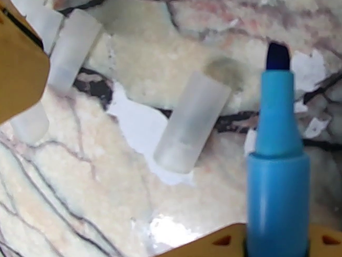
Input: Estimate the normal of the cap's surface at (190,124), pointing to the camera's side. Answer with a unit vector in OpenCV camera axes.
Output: [-0.49, 0.03, -0.87]
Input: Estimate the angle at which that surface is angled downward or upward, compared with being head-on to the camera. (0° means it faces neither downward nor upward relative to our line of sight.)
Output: 1 degree down.
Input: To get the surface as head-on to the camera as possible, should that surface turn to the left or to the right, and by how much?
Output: Turn it 26 degrees right.
